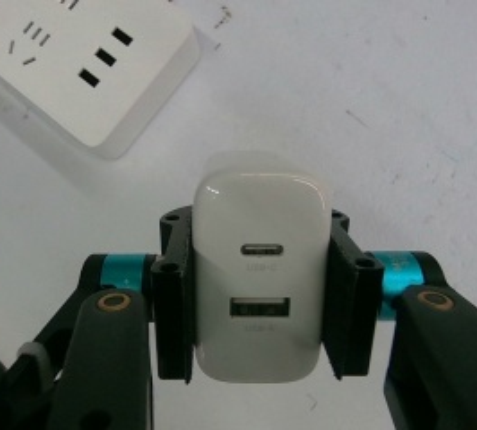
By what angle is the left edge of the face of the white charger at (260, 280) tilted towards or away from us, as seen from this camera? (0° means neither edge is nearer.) 7° towards
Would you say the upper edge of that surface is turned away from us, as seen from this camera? no
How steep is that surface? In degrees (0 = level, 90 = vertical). 19°
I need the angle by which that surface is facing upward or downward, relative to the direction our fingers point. 4° up
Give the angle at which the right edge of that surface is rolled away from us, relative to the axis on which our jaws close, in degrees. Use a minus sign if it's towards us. -1
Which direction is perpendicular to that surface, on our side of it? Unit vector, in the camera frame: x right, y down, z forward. (0.07, 0.23, -0.97)
